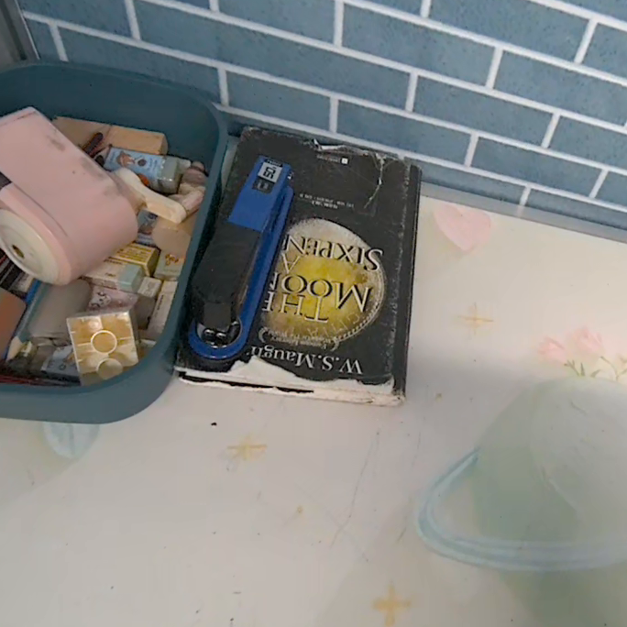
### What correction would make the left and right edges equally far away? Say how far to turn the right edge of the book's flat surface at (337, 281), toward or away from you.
turn it toward me by 4 degrees

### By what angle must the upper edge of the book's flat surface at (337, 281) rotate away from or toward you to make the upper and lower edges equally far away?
turn it toward me by 36 degrees

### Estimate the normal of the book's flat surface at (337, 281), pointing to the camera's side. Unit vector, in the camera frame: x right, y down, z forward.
(0.02, -0.55, -0.84)

